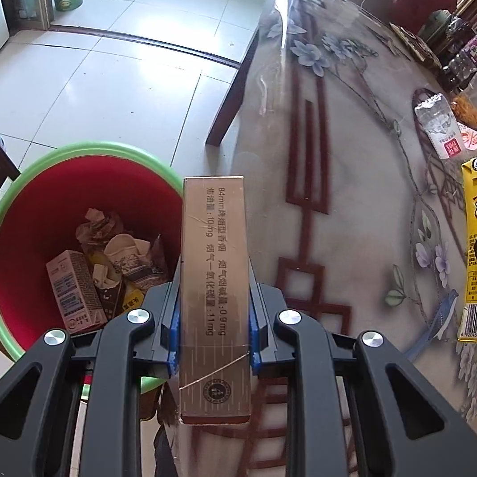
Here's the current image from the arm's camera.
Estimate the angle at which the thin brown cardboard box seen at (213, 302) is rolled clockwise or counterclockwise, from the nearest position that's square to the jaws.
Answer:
counterclockwise by 1°
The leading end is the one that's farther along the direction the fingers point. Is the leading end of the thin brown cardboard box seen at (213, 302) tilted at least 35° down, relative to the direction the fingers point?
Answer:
no
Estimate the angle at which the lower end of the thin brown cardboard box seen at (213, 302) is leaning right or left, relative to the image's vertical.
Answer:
right by 1°
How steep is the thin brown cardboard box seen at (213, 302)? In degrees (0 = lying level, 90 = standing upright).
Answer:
2°
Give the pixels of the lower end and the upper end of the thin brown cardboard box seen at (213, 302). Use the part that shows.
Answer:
(215, 424) and (212, 177)
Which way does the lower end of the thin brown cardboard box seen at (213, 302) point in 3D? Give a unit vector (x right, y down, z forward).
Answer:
[0.04, 0.98, -0.19]
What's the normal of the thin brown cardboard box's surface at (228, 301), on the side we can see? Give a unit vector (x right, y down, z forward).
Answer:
[0.15, -0.20, -0.97]
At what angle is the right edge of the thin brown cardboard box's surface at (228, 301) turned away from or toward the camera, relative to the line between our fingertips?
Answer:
away by 3°
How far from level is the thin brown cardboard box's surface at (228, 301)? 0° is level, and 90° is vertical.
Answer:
11°
